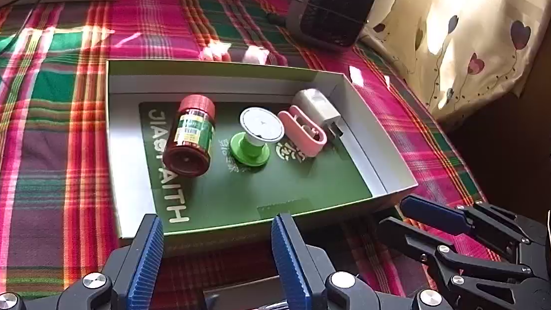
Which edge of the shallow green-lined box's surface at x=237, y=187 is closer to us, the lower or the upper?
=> The lower edge.
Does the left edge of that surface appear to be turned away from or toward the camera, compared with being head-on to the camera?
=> Toward the camera.
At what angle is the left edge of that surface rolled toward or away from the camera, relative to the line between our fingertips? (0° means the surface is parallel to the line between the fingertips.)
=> 14 degrees toward the camera.
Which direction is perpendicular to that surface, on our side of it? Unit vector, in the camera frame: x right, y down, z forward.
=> (0.40, -0.61, -0.69)
